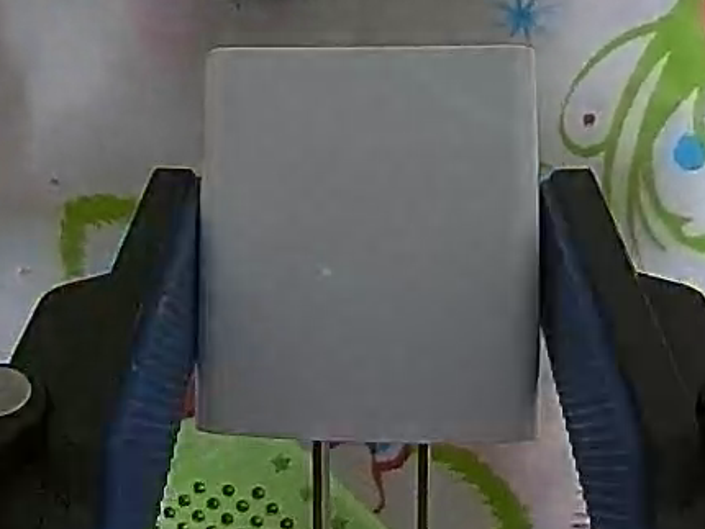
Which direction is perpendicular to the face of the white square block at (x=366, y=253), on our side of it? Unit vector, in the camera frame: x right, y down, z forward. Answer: x=-0.13, y=0.05, z=-0.99
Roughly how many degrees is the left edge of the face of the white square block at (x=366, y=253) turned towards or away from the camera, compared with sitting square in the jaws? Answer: away from the camera by 7°
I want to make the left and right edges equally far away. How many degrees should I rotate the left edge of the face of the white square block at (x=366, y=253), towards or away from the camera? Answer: turn it towards the camera by 7°
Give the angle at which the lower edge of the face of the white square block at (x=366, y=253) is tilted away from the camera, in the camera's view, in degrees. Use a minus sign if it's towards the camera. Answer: 2
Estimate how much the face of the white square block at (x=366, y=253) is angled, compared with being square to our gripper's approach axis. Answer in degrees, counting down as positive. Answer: -30
